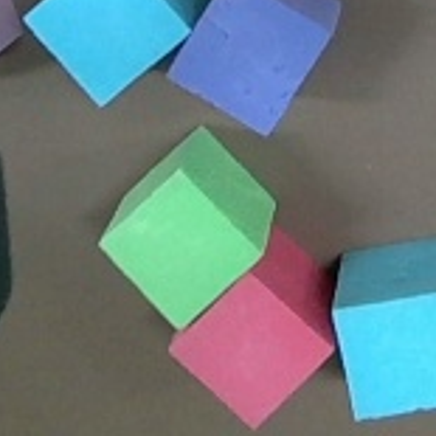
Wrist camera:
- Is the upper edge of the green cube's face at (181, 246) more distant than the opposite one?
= Nope.
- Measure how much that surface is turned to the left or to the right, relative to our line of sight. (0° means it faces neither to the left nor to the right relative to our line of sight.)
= Left by 13 degrees.
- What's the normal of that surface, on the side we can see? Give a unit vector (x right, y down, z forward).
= [-0.18, 0.43, -0.89]
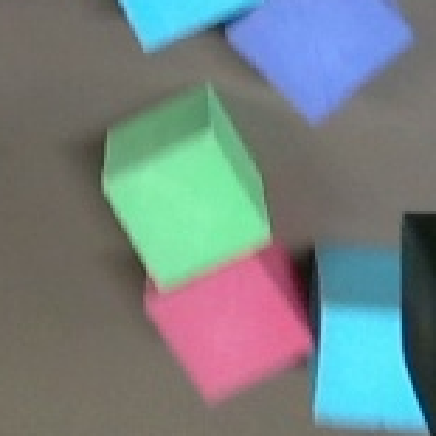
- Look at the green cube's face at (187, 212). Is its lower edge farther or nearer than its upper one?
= Farther.
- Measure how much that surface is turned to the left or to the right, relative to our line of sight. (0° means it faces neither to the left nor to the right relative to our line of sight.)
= Left by 1 degree.
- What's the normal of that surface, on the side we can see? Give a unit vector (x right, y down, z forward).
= [0.01, 0.48, -0.88]
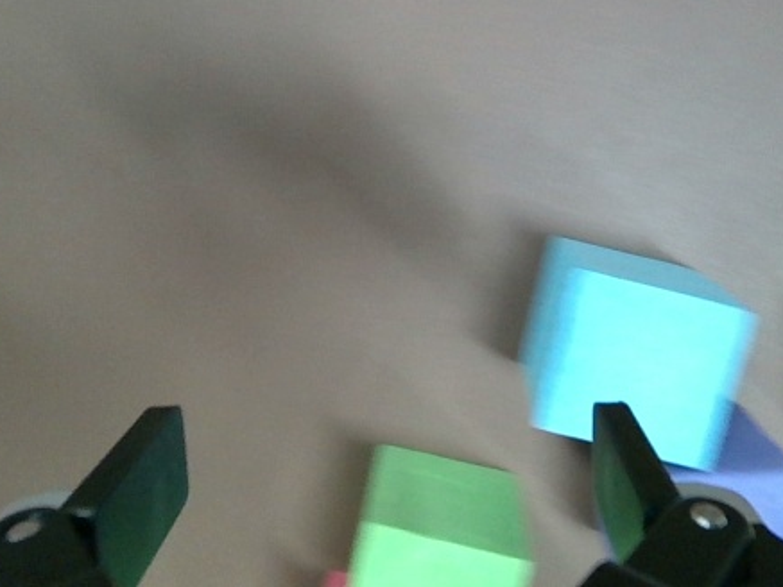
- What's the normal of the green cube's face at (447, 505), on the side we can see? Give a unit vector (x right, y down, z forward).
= [0.26, -0.92, -0.31]
